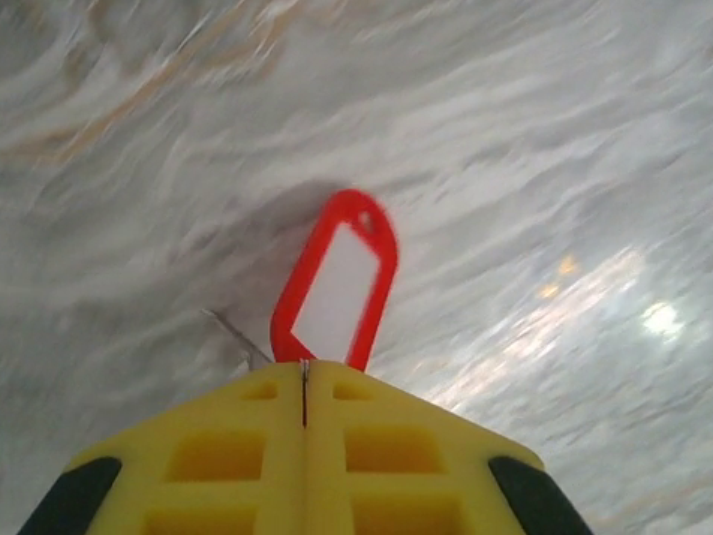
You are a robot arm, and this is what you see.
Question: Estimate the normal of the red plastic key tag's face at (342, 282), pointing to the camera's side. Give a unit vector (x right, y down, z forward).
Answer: [0.55, -0.07, -0.83]

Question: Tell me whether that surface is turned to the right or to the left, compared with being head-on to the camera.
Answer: to the right

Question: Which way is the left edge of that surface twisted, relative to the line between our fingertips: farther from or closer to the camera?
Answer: closer to the camera

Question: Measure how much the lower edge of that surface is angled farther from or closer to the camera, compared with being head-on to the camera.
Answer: closer to the camera by 3°

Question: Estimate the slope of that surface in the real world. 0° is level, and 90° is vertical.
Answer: 24°

